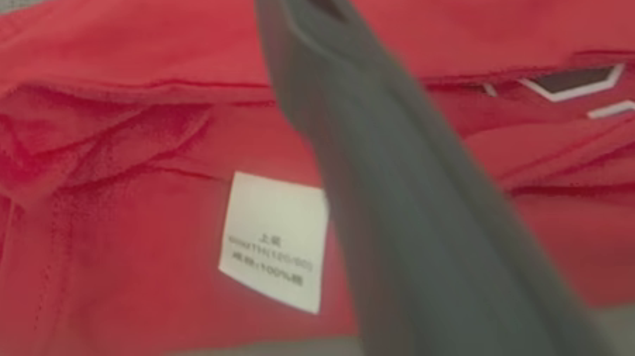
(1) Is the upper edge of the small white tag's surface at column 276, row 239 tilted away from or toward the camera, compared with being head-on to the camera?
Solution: away from the camera
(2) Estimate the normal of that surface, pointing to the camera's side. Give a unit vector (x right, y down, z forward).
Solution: (0.14, -0.28, -0.95)
